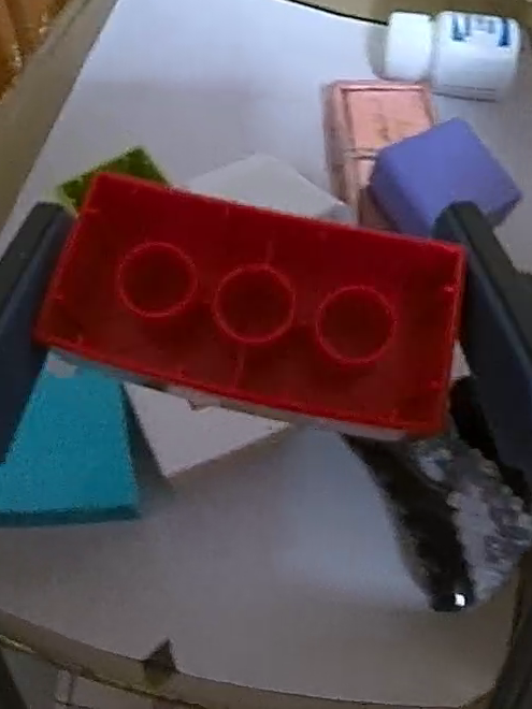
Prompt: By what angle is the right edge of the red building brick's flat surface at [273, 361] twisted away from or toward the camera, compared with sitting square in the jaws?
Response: Toward by 2°

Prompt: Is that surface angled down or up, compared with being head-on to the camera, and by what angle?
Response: Up by 5°

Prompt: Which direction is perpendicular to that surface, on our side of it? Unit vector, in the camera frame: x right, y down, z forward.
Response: (0.00, -0.09, -1.00)

